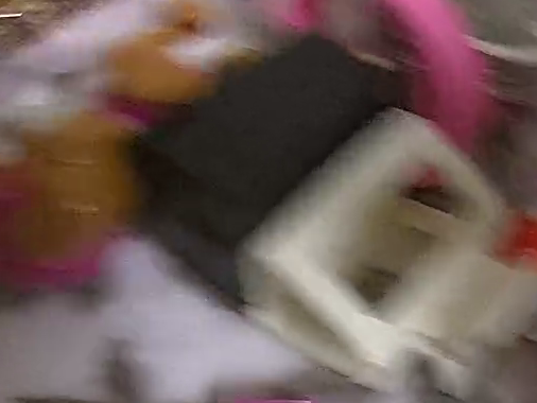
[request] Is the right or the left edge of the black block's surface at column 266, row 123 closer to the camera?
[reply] The left edge.
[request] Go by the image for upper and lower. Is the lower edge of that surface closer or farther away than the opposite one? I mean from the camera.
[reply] Closer.
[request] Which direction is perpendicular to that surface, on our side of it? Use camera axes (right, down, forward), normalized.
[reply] x=0.12, y=-0.59, z=-0.80
